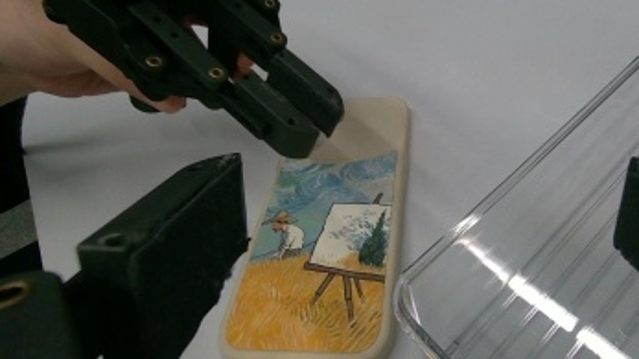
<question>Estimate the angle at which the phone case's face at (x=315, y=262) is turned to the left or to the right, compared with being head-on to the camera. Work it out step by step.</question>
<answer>Normal (right, down, forward): [-0.30, -0.62, -0.72]
Result: 21 deg left</answer>
